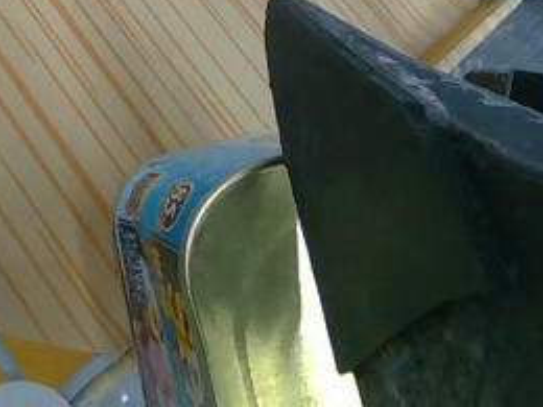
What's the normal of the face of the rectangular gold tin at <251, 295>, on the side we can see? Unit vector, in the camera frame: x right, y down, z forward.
(0.36, 0.12, -0.92)
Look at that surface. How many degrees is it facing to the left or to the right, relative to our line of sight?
To the right by 20 deg
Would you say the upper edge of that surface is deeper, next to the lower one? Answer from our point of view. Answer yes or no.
No
